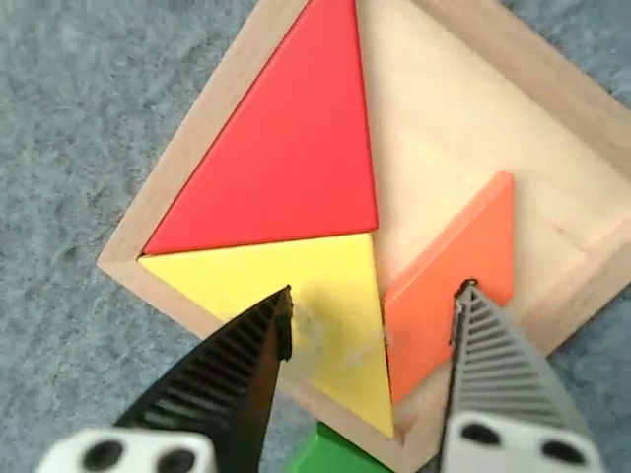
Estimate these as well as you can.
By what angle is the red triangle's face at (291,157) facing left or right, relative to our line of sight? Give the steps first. Normal (right, down, forward): [-0.10, 0.25, -0.96]
Result: Left by 9°
